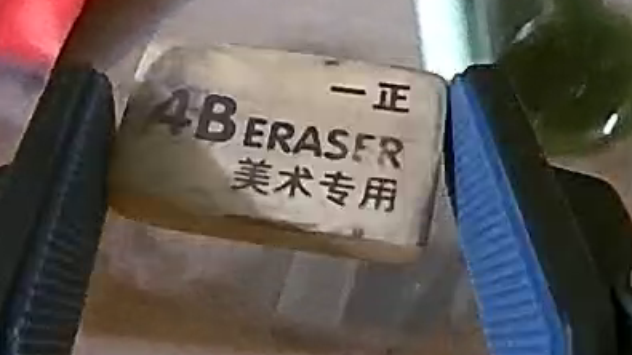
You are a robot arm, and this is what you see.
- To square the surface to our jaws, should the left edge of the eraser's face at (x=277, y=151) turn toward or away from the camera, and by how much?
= turn it 2 degrees toward the camera
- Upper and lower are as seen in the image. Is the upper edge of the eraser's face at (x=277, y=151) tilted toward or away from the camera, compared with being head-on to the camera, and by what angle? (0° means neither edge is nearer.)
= 16 degrees away from the camera
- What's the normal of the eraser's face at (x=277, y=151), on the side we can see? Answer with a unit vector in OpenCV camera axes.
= x=0.01, y=-0.25, z=-0.97
